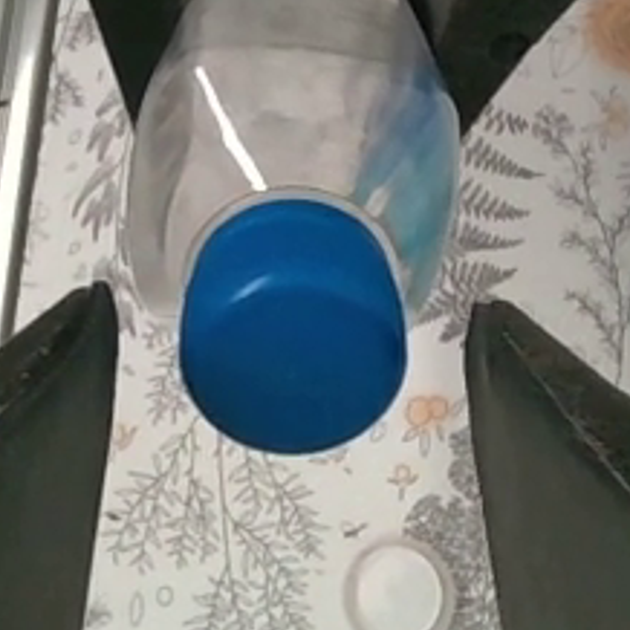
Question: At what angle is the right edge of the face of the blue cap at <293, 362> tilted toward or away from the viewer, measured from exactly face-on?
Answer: 1 deg away from the viewer.

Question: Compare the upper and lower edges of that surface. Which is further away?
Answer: The lower edge.

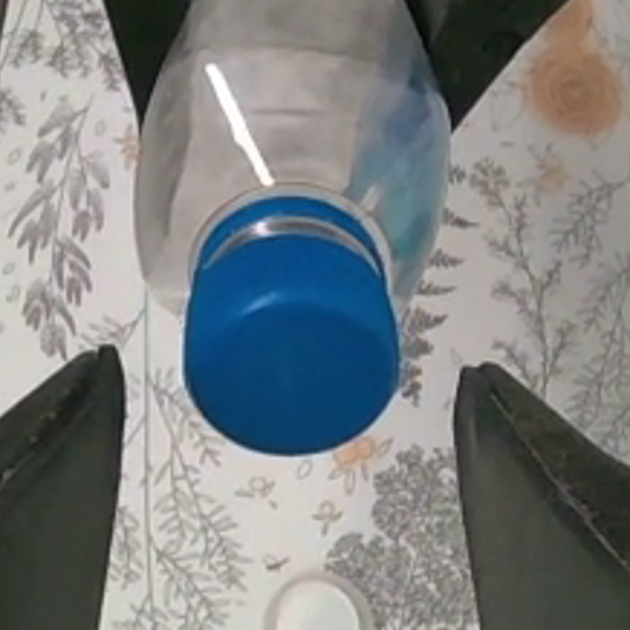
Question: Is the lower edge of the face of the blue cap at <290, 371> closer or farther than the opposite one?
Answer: Farther.

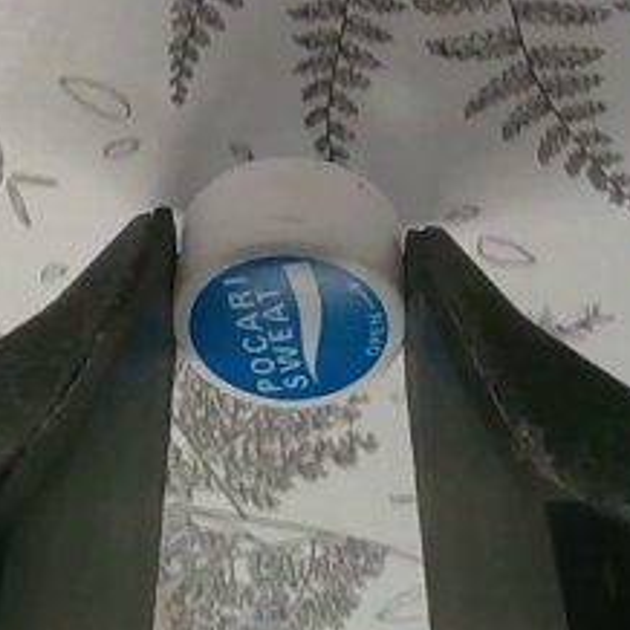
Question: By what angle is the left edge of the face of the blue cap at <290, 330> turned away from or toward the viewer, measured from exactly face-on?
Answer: 2 deg away from the viewer.

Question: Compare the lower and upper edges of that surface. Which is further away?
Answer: The lower edge.

